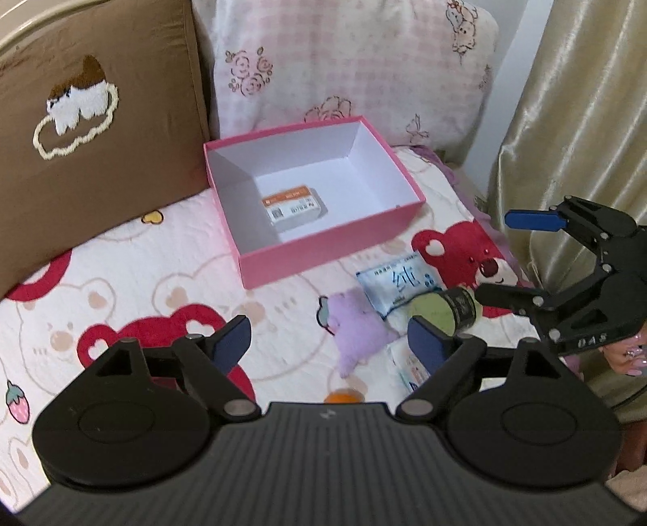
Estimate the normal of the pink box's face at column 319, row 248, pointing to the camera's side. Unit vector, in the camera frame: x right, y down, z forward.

x=0.42, y=0.84, z=-0.33

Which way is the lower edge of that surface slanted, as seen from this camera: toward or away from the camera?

away from the camera

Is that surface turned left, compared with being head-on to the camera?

no

